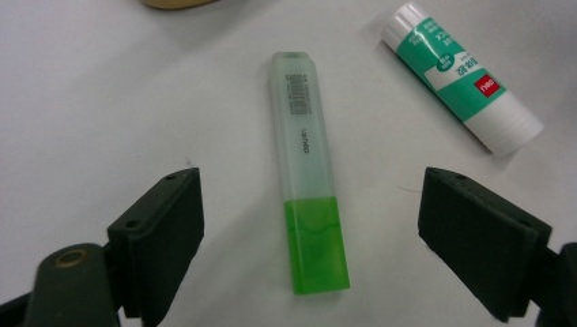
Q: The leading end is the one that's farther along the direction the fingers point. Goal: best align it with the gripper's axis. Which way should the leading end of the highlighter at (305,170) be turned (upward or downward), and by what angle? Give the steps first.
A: Ends: upper (289,52); lower (320,292)
Axis, lower to upper (right, down, forward): [-0.10, -0.94, 0.33]
Fingers: [0.00, -0.30, 0.95]
Result: Turn it 53° down
